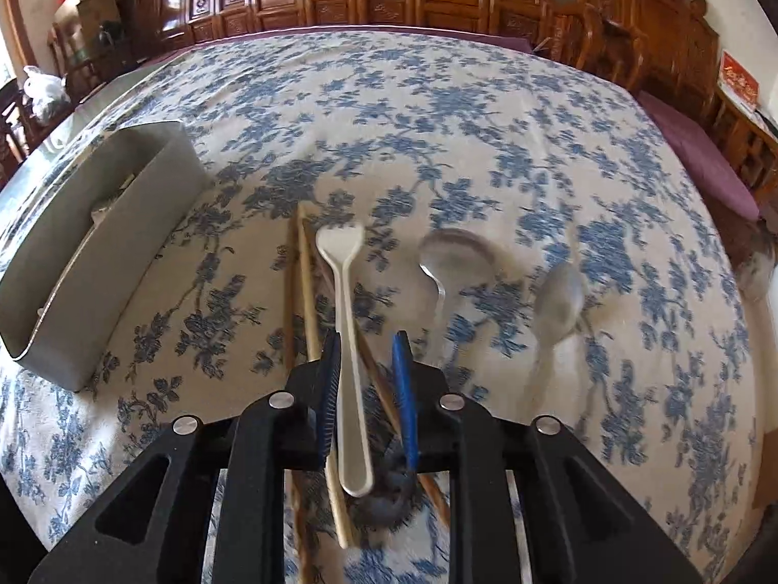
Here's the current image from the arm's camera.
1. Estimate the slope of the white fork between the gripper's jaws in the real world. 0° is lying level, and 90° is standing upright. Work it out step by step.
Ends: upper (340, 224); lower (360, 496)
Axis, lower to upper (right, down, forward): x=-0.12, y=-0.88, z=0.46
Up: x=0.01, y=-0.49, z=-0.87
Result: 2 degrees
